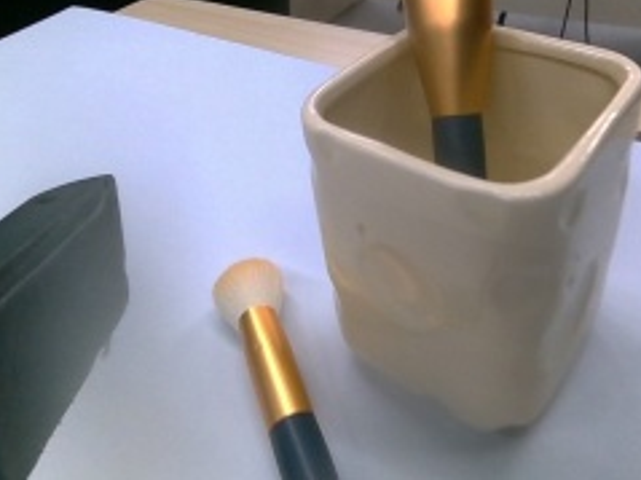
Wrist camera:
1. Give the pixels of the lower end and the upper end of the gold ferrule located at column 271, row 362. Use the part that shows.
column 289, row 420 and column 253, row 307
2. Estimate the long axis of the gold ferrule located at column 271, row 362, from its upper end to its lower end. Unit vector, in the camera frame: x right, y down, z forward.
x=0.33, y=0.70, z=-0.63
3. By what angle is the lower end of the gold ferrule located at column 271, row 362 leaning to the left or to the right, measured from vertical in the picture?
18° right
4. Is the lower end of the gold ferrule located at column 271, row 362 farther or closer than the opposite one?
closer
